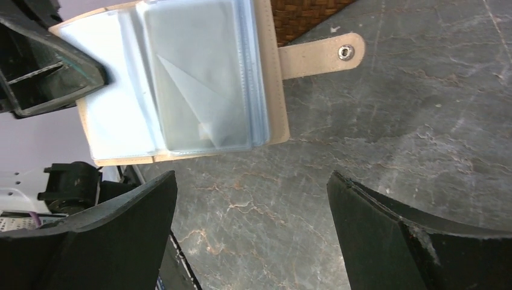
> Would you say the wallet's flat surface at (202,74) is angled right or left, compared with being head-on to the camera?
Left
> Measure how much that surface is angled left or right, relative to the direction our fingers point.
7 deg left
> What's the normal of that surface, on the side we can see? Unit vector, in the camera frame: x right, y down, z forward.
x=-0.09, y=0.24, z=-0.97
